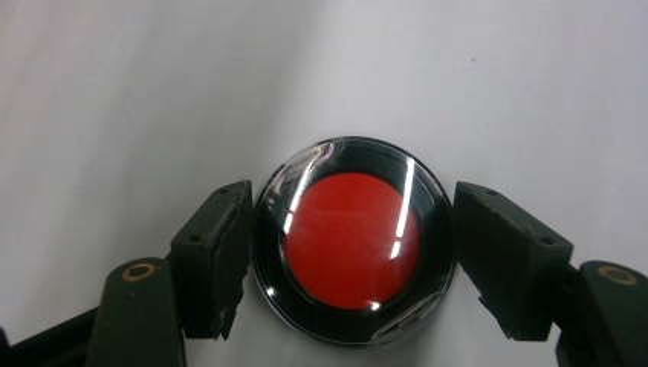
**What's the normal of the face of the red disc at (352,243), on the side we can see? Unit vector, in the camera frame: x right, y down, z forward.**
(0.02, -0.15, -0.99)

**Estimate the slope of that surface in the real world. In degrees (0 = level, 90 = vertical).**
1°

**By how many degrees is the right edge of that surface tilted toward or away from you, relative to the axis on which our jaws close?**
1° away from me

